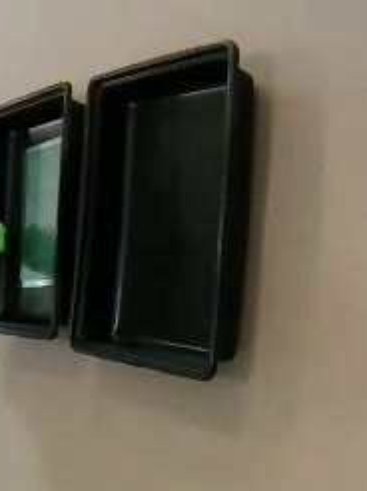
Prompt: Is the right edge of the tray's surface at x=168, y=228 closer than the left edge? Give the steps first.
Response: Normal (right, down, forward): x=-0.72, y=-0.15, z=-0.68
Result: Yes

